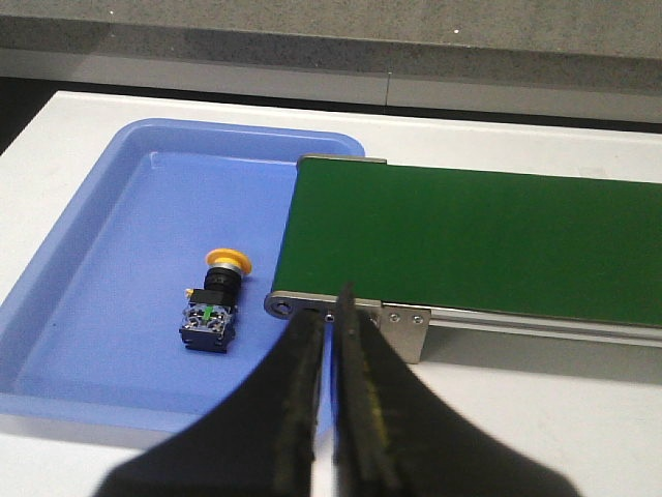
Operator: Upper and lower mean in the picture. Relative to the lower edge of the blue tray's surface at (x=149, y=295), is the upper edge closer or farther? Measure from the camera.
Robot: Farther
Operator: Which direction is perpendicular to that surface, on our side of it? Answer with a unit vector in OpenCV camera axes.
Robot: (0.02, -0.67, -0.75)
